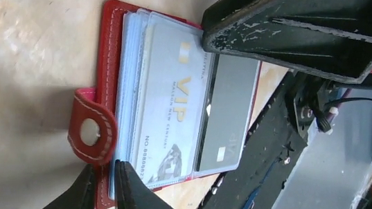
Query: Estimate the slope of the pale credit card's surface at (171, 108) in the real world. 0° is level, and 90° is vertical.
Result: 4°
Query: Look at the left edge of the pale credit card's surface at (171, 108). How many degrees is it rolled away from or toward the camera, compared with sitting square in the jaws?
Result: toward the camera by 35°
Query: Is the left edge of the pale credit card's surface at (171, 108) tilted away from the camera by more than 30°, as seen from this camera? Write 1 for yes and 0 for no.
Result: 0
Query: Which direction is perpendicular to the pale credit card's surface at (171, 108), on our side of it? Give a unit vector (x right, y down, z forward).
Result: x=0.76, y=0.12, z=-0.64
